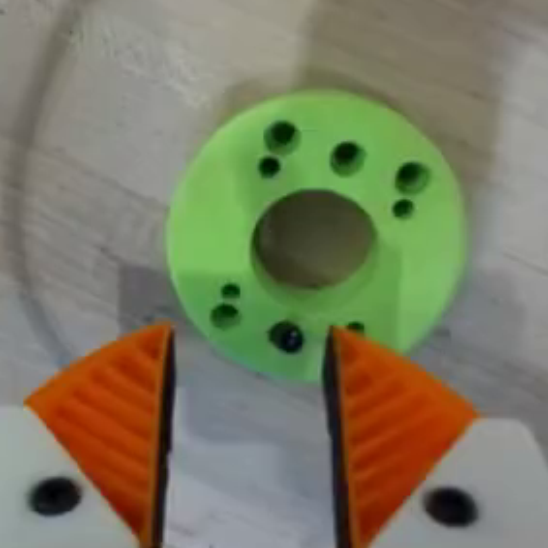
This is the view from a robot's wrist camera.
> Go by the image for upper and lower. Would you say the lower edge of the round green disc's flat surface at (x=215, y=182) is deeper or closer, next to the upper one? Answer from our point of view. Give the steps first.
Normal (right, down, forward): [-0.03, 0.33, -0.94]
Result: Deeper.
